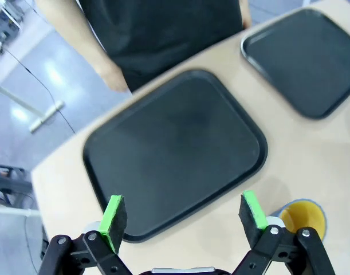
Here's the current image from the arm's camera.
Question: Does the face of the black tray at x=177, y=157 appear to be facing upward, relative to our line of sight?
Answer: Yes.

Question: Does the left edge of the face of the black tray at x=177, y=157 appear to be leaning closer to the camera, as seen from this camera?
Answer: No.

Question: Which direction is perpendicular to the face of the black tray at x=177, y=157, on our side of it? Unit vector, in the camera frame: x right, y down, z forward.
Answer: x=-0.23, y=-0.32, z=-0.92

